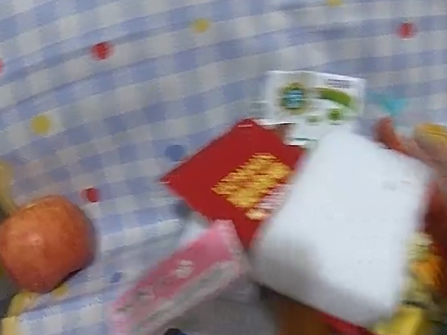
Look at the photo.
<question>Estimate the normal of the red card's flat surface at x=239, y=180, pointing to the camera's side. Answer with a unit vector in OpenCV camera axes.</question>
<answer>[0.04, -0.69, -0.73]</answer>
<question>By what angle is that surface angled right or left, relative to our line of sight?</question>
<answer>5° right.</answer>
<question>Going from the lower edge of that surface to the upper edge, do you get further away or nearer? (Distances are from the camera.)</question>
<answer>Further away.</answer>
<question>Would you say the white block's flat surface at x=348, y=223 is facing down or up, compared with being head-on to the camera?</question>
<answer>Up.</answer>
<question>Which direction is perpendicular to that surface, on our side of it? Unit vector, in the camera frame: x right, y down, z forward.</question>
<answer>[0.05, -0.65, -0.76]</answer>
